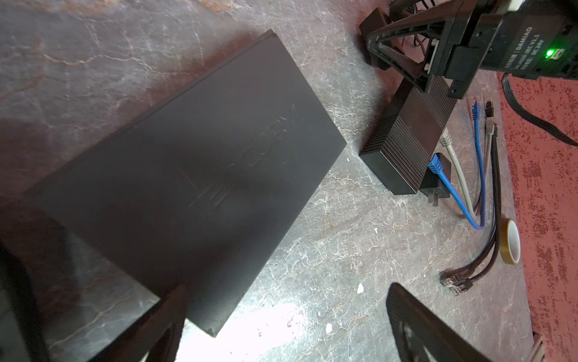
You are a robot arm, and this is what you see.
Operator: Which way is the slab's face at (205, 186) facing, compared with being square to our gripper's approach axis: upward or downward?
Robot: upward
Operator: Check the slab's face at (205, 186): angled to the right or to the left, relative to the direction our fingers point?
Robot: to the right
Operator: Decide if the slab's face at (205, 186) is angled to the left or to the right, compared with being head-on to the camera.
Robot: to the right
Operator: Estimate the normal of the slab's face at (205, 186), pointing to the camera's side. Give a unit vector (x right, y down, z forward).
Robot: [0.54, -0.10, -0.84]
